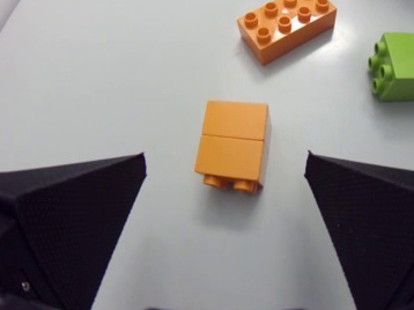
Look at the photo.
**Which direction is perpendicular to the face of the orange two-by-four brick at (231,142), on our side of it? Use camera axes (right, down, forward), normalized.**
(-0.28, -0.22, -0.93)

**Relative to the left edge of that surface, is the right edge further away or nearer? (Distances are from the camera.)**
nearer

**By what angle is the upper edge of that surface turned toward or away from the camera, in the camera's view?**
away from the camera by 15 deg

